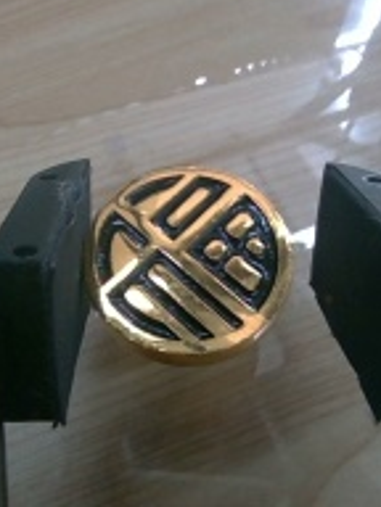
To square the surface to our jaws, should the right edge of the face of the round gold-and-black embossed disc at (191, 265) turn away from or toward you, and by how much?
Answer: turn it 2° away from me
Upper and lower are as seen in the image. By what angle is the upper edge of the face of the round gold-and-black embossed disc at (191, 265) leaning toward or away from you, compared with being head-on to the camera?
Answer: 22° away
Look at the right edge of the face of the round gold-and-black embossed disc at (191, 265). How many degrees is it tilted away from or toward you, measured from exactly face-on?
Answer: 2° away
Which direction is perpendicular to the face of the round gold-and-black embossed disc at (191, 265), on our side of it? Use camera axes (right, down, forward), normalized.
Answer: (0.02, -0.39, -0.92)
